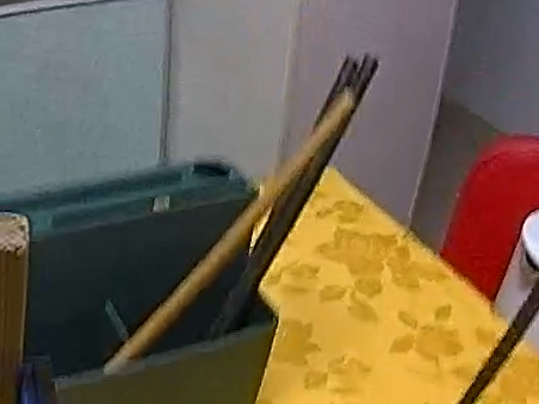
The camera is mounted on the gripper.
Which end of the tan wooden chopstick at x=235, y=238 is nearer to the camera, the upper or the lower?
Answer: Upper
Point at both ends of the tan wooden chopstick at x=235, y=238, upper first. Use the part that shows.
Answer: x=354, y=94 and x=108, y=376
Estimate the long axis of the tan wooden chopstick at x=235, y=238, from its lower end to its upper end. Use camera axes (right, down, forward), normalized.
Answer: [0.65, -0.74, -0.18]
